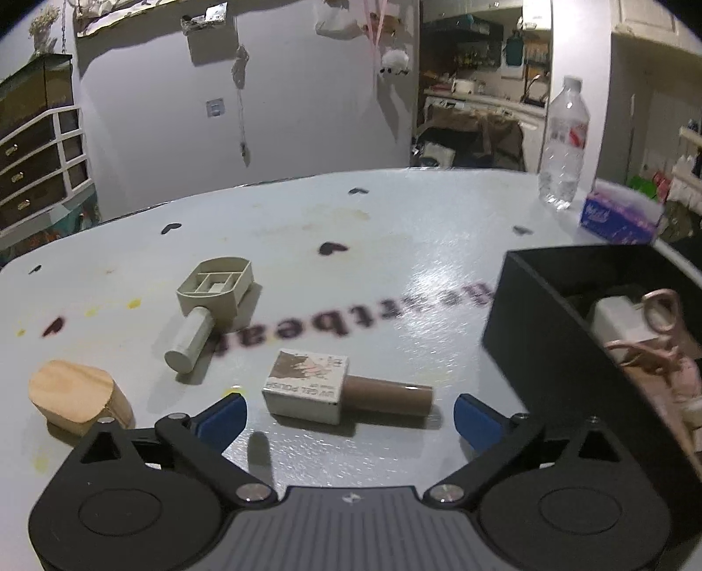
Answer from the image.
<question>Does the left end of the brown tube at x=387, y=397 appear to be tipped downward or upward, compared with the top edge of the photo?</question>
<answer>up</answer>
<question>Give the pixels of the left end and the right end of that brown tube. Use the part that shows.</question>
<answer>x=342, y=389 and x=432, y=404</answer>
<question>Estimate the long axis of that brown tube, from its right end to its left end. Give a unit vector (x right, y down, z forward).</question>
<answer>x=-0.98, y=-0.14, z=0.15</answer>
